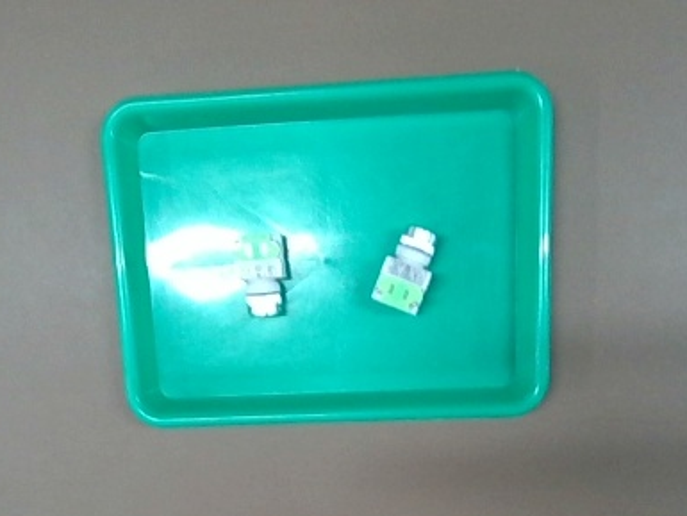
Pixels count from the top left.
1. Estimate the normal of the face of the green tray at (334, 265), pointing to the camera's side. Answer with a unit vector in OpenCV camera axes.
[-0.04, -0.05, -1.00]
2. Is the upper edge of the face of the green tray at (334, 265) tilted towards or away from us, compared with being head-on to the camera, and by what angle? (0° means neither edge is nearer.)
2 degrees away
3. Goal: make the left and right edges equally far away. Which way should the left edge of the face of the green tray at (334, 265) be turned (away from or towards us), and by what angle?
turn it 3 degrees towards us
